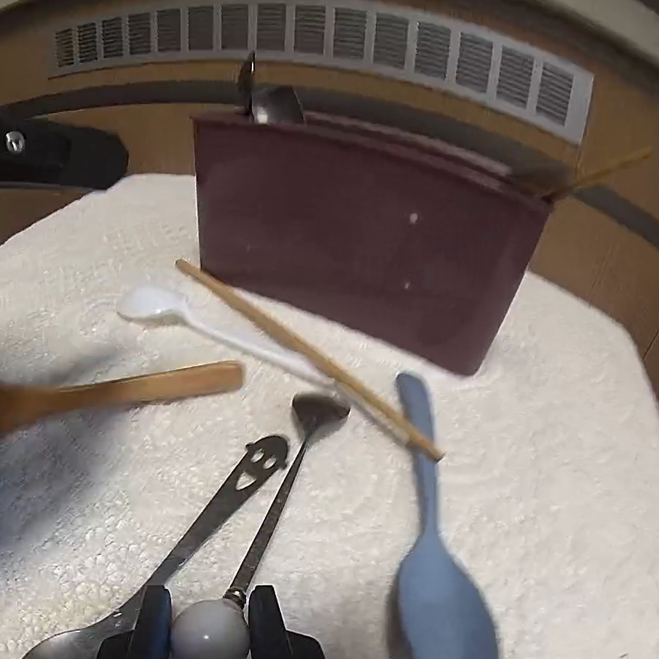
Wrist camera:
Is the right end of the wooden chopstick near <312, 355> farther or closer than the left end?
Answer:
closer
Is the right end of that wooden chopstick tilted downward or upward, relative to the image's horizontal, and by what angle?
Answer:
downward by 37°
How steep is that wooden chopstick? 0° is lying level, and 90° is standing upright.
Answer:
1°
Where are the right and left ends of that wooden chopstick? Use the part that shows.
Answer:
<439, 460> and <175, 261>
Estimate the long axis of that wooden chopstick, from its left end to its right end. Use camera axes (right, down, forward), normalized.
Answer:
x=0.70, y=0.48, z=-0.53
